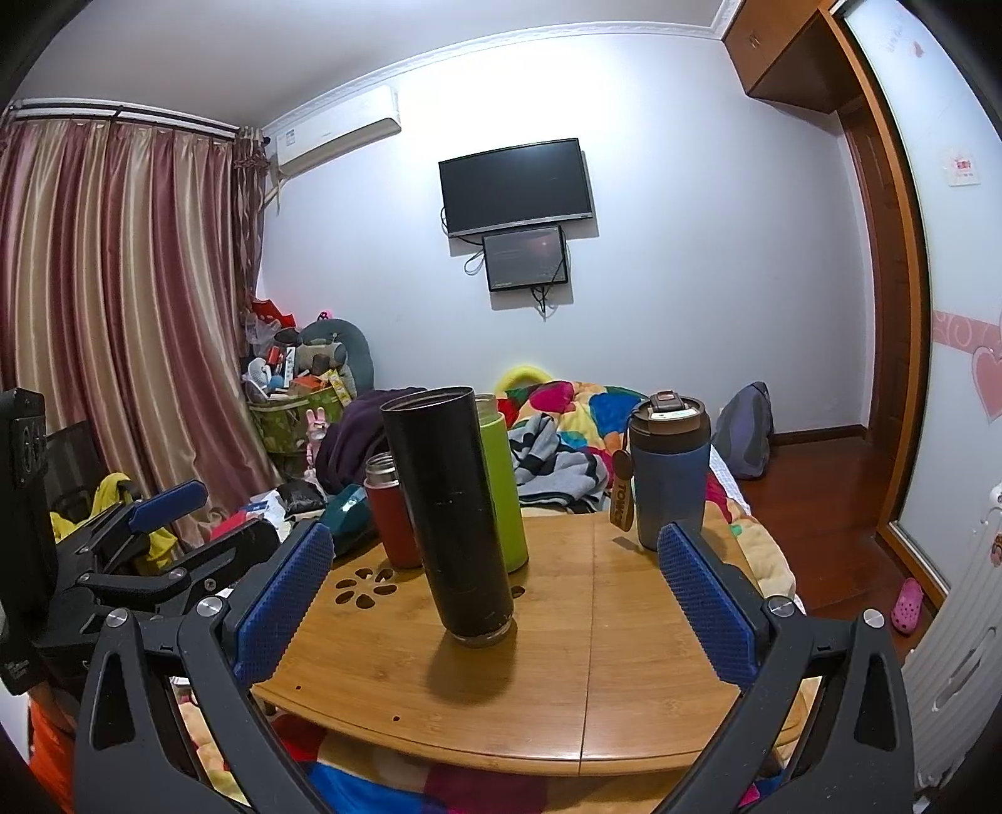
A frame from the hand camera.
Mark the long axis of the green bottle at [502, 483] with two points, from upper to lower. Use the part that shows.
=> [487, 393] and [517, 572]
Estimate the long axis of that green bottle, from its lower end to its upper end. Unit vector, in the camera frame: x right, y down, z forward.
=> x=-0.15, y=-0.97, z=-0.20
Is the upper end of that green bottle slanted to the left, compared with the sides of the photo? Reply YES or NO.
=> YES
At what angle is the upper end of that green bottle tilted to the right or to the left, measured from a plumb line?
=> 0 degrees.
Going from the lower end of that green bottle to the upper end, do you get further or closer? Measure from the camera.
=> Closer.
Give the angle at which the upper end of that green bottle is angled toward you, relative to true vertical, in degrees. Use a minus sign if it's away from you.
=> -1
